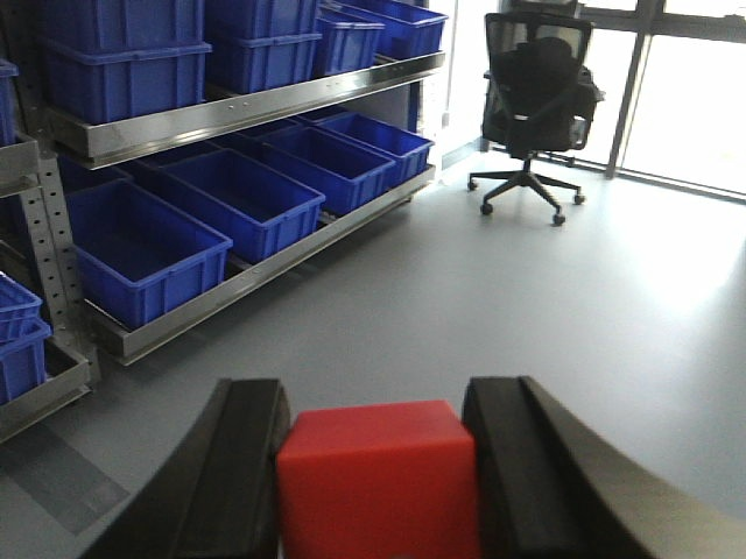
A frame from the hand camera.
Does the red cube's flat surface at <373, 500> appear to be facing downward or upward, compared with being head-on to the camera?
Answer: downward
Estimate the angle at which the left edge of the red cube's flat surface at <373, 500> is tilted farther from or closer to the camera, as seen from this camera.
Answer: closer to the camera by 5°
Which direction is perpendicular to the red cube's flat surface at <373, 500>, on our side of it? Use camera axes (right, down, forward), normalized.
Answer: (0.07, 0.17, -0.98)
